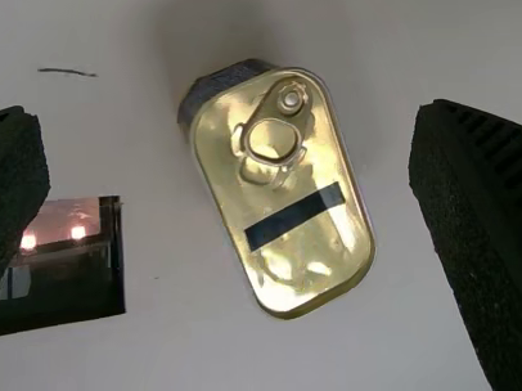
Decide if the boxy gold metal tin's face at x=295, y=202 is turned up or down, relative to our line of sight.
down

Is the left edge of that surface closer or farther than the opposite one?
closer

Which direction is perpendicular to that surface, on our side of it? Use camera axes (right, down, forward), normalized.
x=0.21, y=0.33, z=-0.92

